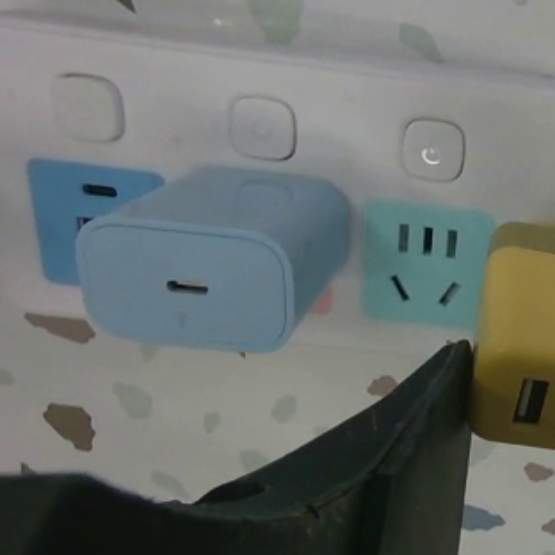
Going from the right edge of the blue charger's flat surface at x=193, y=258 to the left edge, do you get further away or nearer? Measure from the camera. Further away.
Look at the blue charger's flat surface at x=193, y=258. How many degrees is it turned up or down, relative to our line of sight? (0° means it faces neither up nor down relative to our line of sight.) Down by 22 degrees.
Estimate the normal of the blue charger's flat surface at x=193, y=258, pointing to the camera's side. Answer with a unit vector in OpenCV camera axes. x=-0.35, y=0.36, z=-0.87
